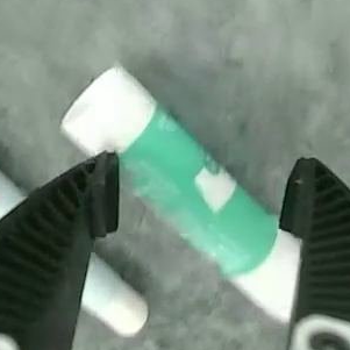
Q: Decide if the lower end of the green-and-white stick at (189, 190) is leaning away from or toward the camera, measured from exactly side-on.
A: Away from the camera.
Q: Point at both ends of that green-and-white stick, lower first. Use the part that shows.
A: (301, 307) and (89, 85)
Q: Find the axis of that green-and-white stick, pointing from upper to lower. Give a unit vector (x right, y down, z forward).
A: (0.66, 0.67, 0.34)
